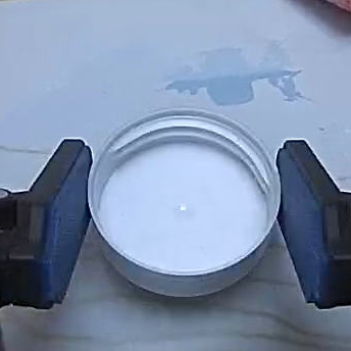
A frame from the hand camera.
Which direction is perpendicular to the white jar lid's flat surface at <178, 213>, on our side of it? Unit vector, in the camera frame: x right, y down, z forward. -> (0.00, -0.45, -0.89)
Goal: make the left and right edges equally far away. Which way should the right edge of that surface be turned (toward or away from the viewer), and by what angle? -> 0 deg
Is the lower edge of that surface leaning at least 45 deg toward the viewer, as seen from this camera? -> no
